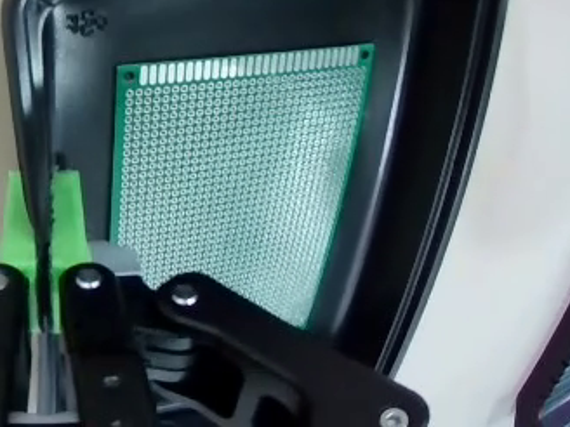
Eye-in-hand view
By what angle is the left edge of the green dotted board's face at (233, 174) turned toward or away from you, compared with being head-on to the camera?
25° toward me
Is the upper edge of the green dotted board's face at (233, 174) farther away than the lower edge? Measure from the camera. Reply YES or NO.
NO
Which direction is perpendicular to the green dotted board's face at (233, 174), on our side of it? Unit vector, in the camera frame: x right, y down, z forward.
[0.42, 0.57, -0.70]
